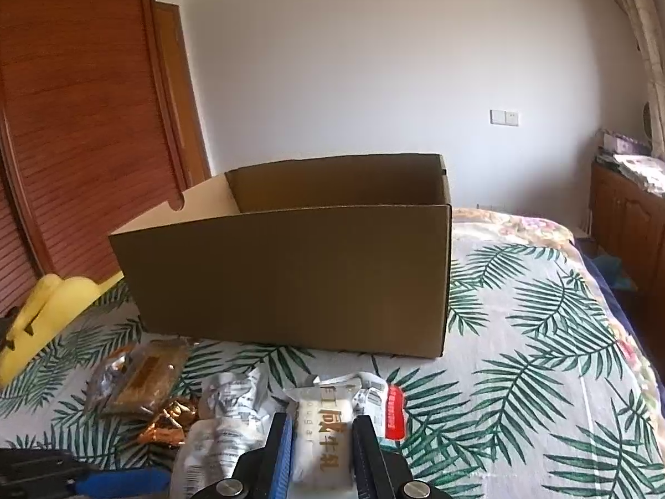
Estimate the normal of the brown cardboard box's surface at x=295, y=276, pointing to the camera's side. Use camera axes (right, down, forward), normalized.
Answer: (-0.25, 0.45, -0.86)
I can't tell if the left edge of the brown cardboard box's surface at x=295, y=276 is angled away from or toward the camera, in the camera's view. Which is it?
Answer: Away.
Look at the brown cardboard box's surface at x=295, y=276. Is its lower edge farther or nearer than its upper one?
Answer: Farther.
